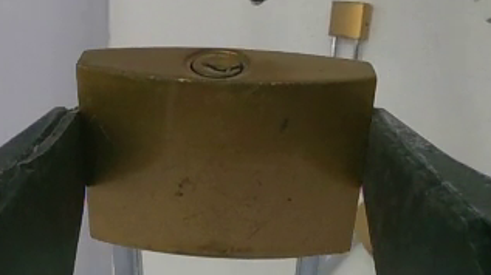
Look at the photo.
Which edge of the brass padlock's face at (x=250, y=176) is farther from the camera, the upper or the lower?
The lower edge.
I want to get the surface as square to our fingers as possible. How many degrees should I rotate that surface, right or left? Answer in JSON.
{"turn": "left", "degrees": 5}
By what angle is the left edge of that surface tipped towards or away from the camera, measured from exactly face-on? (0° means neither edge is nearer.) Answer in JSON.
{"direction": "towards", "degrees": 7}
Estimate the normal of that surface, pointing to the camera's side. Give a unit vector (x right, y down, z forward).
[0.09, 0.48, -0.87]
